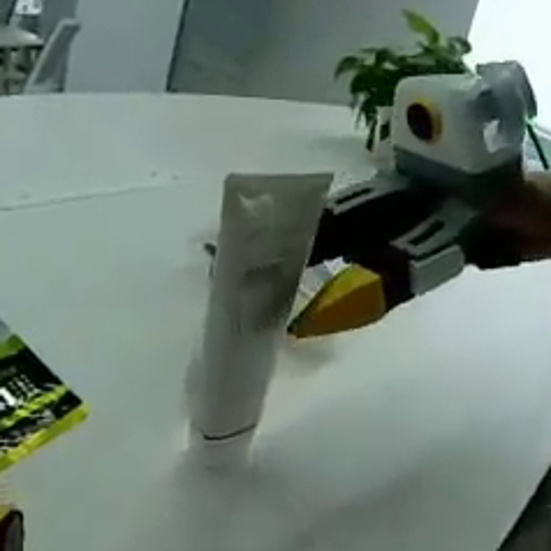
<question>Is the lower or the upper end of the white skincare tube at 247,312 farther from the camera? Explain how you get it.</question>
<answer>Ends: upper 283,162; lower 213,462
Axis, lower to upper (right, down, forward): [0.22, -0.85, -0.47]
Result: The lower end</answer>
